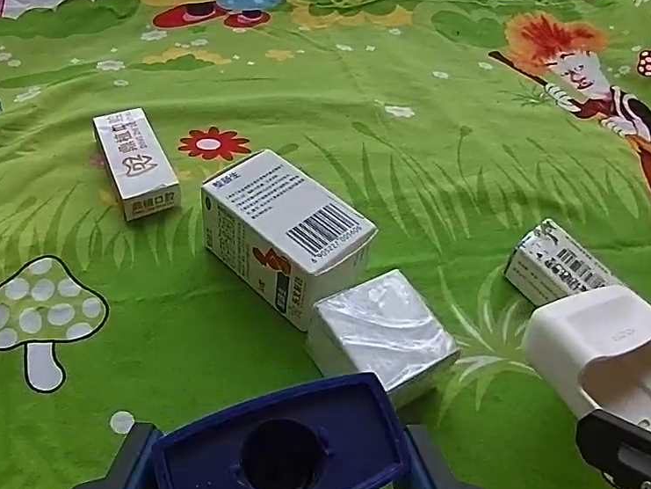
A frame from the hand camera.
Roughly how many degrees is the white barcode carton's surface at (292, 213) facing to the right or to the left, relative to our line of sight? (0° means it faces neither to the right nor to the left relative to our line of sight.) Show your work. Normal (right, down, forward): (0.12, -0.66, -0.74)
Result: to the right by 6 degrees
